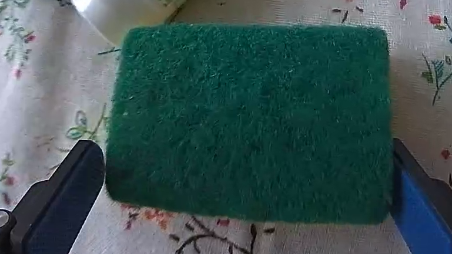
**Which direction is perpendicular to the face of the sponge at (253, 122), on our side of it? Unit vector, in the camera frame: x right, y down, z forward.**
[-0.22, -0.10, -0.97]

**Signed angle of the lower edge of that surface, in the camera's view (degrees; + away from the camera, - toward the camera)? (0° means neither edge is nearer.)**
-6

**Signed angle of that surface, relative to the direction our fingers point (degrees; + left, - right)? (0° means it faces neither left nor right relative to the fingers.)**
13

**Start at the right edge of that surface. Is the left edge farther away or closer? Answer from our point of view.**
farther away

